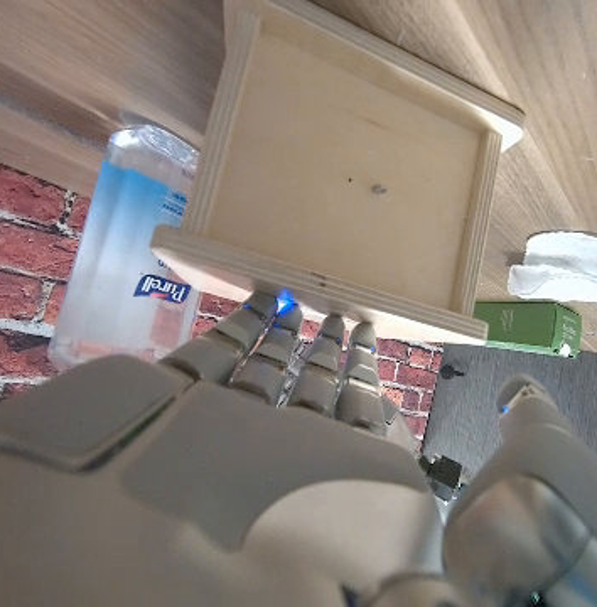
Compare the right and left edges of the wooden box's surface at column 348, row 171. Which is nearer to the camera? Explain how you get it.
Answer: Normal (right, down, forward): (0.13, -0.11, -0.99)
Result: left
